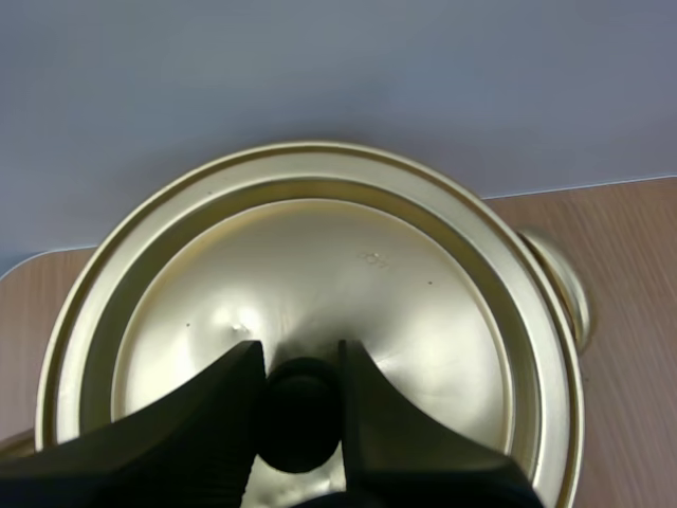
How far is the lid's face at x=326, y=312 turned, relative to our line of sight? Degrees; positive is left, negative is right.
5
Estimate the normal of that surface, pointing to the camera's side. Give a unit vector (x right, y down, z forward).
(-0.06, -0.17, -0.98)
